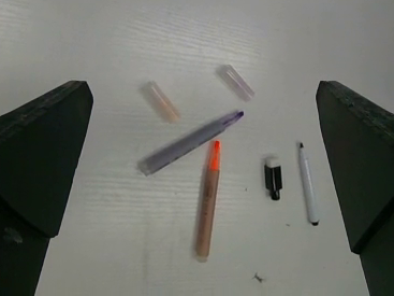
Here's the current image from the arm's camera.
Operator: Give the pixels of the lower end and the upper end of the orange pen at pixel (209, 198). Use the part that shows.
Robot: (200, 261) and (217, 141)
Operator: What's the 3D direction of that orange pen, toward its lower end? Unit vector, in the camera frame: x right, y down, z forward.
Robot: x=-0.14, y=0.98, z=0.16
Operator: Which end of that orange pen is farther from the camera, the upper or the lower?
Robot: lower
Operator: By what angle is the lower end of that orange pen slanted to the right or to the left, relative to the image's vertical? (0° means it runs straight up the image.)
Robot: 8 deg left
